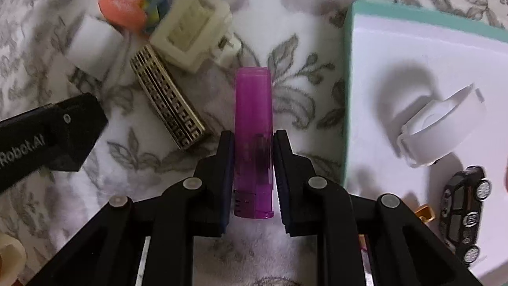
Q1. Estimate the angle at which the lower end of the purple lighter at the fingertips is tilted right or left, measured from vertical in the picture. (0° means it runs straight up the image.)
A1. 1 degree left

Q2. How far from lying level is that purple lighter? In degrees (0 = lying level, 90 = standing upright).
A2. 2 degrees

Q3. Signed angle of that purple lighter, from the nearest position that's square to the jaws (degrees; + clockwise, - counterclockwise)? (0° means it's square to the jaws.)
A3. 2

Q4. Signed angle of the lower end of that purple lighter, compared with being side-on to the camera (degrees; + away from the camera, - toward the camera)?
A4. -2

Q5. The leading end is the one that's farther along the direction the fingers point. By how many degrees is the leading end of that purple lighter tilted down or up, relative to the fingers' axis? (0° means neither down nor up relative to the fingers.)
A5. 57 degrees up

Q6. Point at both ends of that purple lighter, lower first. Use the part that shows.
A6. x=252, y=218 and x=256, y=67

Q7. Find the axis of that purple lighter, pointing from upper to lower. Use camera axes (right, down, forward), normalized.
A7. [-0.02, 1.00, -0.03]

